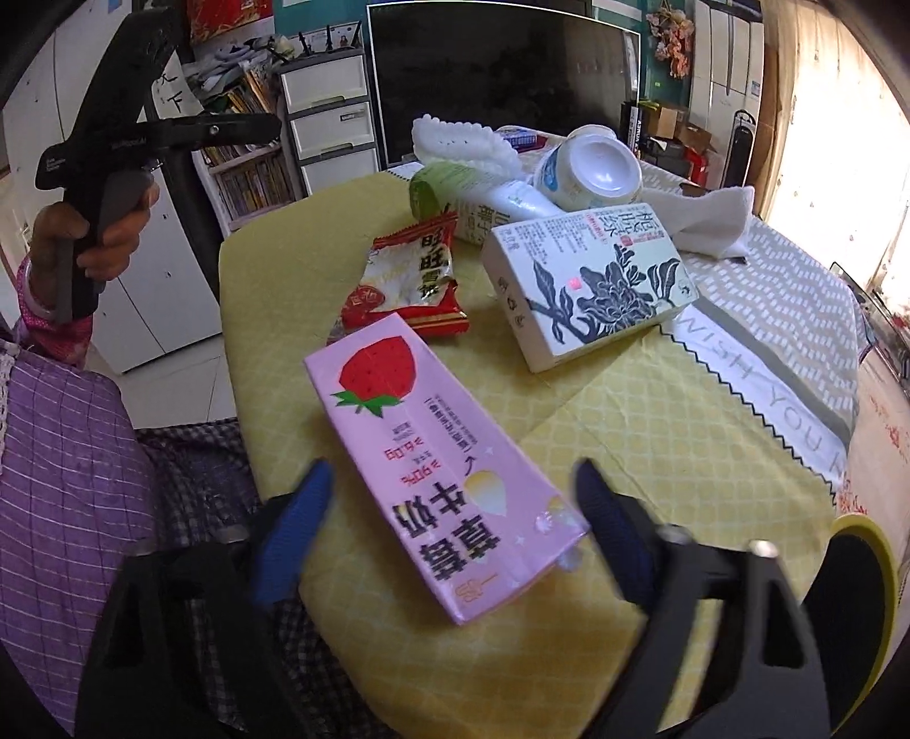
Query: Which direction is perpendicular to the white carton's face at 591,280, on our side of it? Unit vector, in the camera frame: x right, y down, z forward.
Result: x=0.12, y=-0.20, z=-0.97
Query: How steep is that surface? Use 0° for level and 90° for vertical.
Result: 31 degrees
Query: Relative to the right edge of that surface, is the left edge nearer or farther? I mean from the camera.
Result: nearer
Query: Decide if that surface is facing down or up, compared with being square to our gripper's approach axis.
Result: up
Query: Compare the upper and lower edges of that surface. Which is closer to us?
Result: lower
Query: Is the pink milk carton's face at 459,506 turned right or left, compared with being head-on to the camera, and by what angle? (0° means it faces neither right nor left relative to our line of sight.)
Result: 2 degrees left
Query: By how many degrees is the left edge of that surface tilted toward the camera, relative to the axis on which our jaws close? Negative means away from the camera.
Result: -3
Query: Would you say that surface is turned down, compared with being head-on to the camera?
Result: nope
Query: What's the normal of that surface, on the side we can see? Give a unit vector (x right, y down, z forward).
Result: x=-0.04, y=-0.66, z=-0.75
